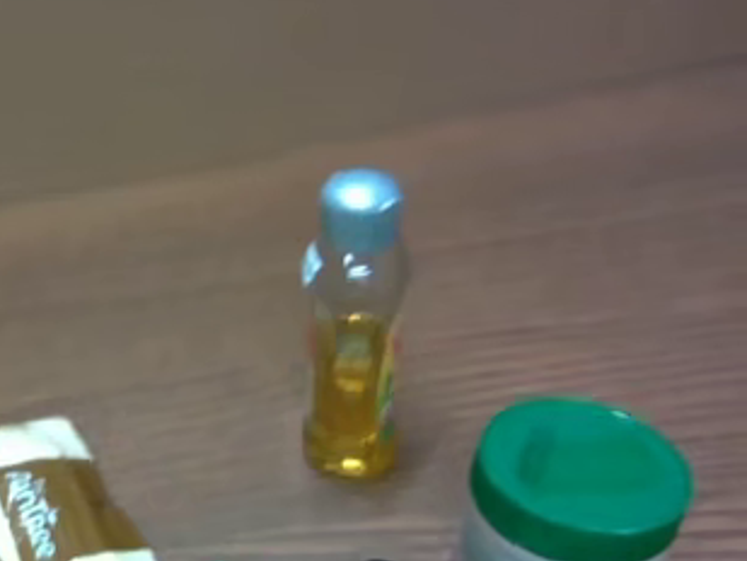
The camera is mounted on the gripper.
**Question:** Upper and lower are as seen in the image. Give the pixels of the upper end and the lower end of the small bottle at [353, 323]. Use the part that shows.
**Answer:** [359, 170] and [345, 477]

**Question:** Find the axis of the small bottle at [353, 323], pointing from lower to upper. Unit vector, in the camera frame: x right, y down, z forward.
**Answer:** (0.04, -0.84, -0.54)

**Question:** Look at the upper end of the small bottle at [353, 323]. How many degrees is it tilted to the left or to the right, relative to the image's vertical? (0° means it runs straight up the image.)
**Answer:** 3 deg to the right

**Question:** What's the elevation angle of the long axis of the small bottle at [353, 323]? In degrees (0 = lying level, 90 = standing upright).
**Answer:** 84 deg

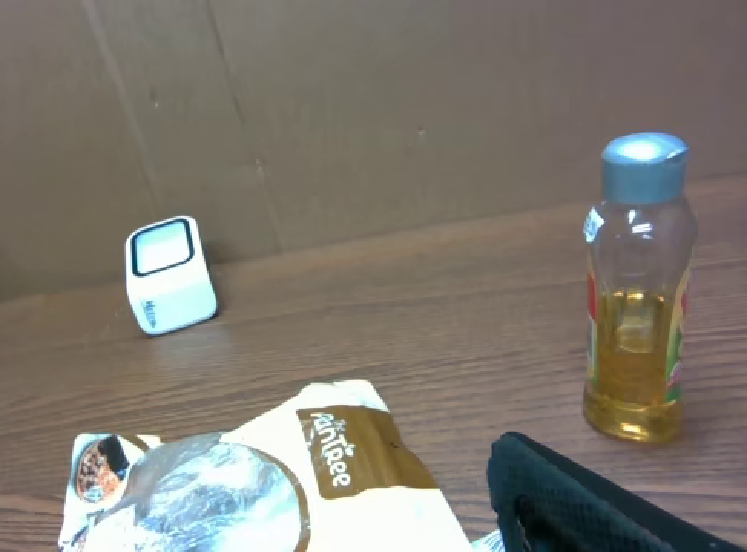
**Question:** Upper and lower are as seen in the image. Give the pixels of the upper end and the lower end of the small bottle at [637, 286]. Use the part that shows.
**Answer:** [644, 133] and [629, 438]

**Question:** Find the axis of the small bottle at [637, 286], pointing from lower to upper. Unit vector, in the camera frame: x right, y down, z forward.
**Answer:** (-0.13, -0.91, -0.38)

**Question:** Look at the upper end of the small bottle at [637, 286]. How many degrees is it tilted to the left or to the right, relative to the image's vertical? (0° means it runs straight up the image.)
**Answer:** 3 deg to the right

